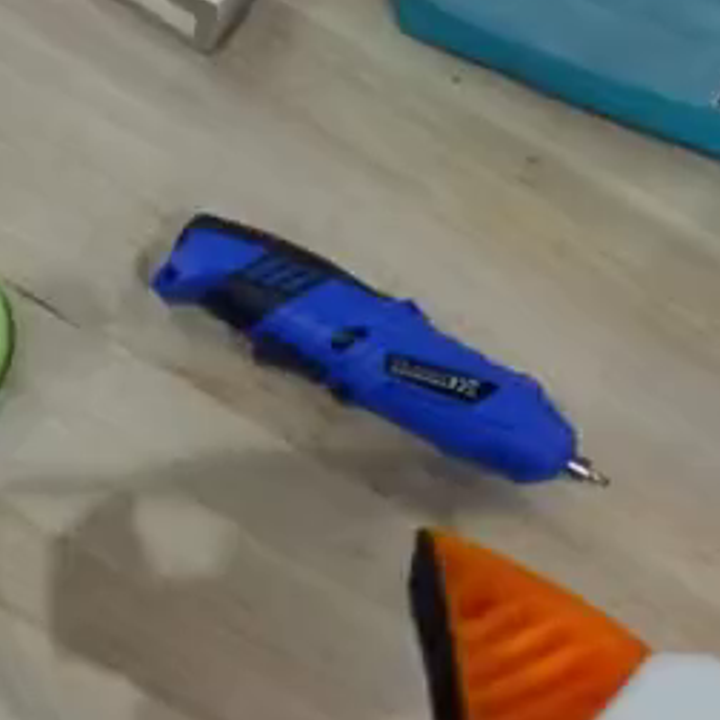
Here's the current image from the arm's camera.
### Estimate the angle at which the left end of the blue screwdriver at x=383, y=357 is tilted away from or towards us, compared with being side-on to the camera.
6° towards us

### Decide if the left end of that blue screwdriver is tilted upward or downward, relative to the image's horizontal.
upward

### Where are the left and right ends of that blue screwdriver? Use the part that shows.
x=175, y=236 and x=604, y=485

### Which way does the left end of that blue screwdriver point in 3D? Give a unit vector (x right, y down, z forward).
x=-0.85, y=-0.51, z=-0.08

